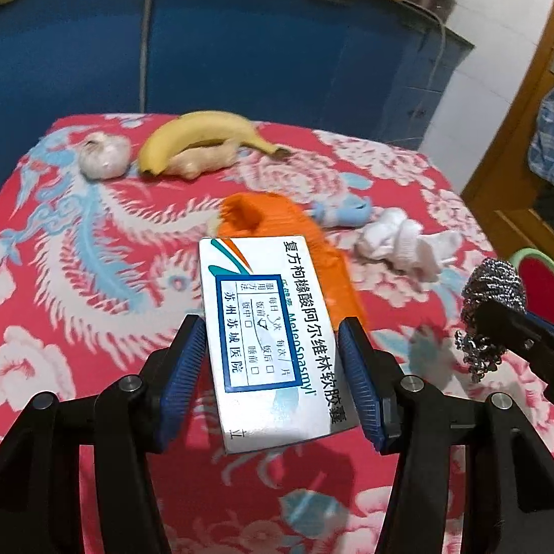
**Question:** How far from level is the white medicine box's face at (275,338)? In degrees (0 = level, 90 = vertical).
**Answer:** 4°

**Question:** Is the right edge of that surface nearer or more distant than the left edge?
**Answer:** more distant

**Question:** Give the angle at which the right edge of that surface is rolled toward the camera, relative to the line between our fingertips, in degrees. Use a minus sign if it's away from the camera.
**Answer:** -12

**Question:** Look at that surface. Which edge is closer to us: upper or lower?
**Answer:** lower

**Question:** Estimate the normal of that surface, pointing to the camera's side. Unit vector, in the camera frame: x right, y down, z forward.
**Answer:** (0.22, -0.53, -0.82)

